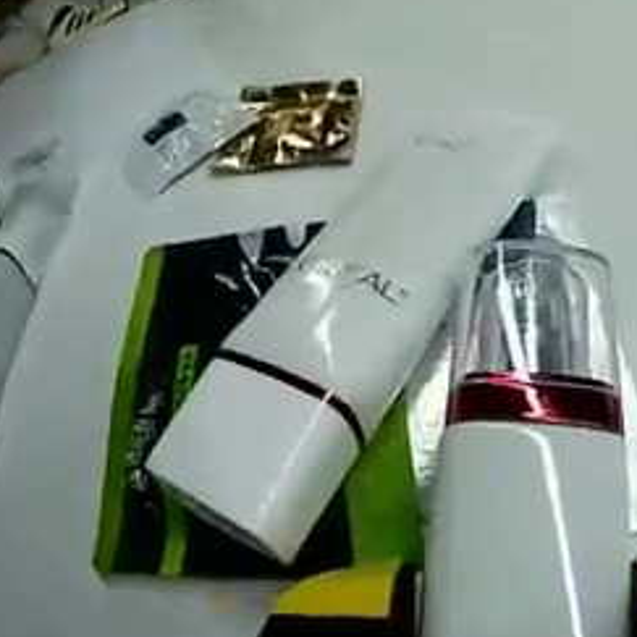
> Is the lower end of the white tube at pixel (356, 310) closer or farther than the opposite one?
closer
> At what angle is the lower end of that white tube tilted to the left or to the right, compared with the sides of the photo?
36 deg to the left
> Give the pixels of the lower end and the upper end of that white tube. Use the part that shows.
(214, 524) and (516, 107)
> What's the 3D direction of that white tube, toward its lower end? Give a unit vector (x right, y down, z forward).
(-0.52, 0.67, -0.53)
